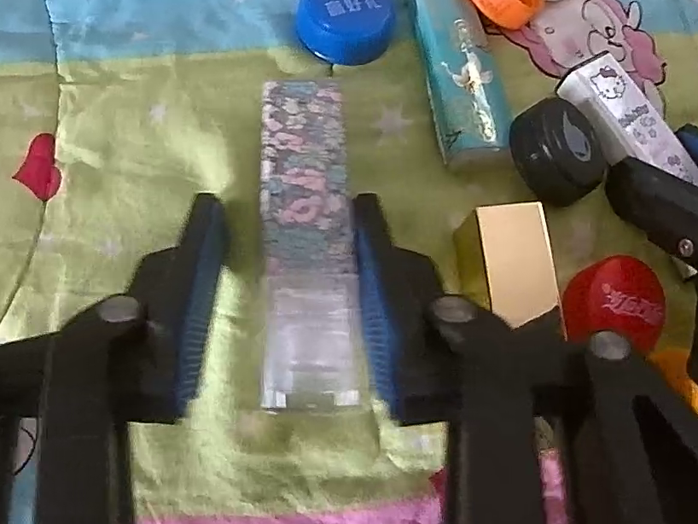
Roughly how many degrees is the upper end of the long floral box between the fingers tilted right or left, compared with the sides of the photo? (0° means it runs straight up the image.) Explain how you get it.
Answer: Ends: upper column 300, row 80; lower column 314, row 415
Result: Left by 2 degrees.
